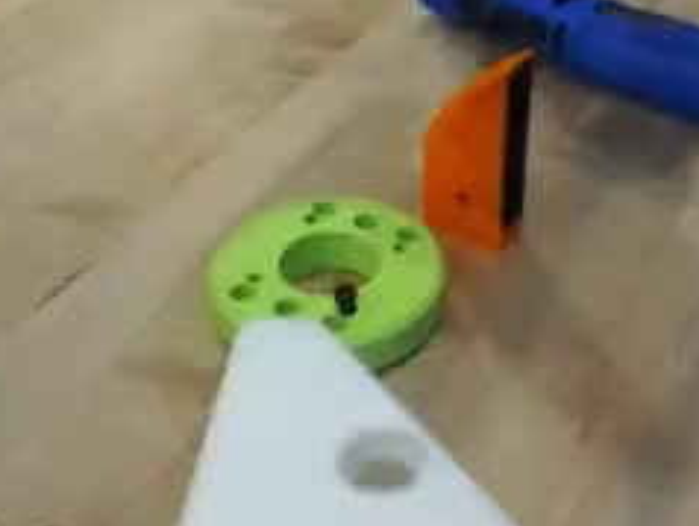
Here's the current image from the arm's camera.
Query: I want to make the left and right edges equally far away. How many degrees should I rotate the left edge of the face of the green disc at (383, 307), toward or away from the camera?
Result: Turn it 2 deg toward the camera
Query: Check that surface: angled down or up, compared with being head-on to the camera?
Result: Up
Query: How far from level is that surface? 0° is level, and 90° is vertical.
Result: 1 deg
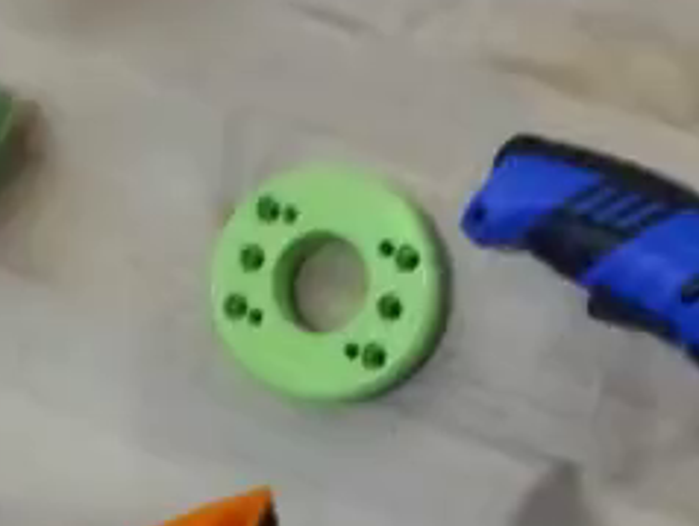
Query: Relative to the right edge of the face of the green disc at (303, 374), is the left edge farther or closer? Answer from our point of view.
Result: Farther
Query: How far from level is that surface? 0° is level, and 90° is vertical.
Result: 1 deg
